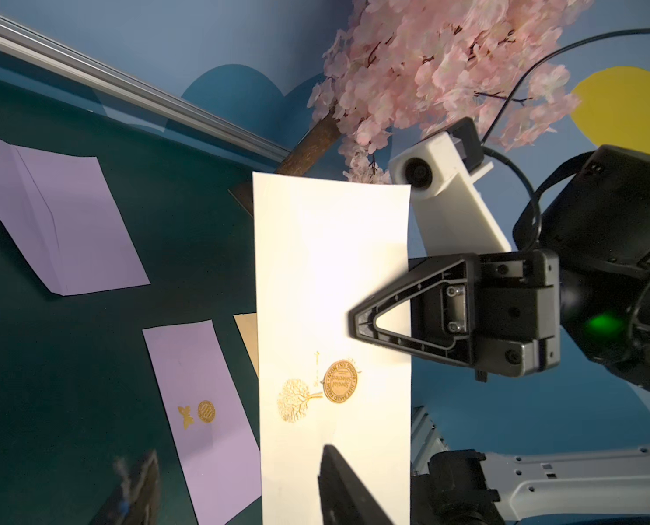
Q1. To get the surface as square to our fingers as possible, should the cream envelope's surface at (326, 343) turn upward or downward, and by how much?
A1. Turn it 26° down

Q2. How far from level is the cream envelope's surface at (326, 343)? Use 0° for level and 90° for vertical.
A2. 40°

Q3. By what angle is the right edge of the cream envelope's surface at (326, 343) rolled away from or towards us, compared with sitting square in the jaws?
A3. 18° away

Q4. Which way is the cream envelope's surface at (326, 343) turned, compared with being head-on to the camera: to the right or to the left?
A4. Right

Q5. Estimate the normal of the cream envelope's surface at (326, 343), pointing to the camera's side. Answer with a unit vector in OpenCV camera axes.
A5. x=0.57, y=-0.05, z=-0.82

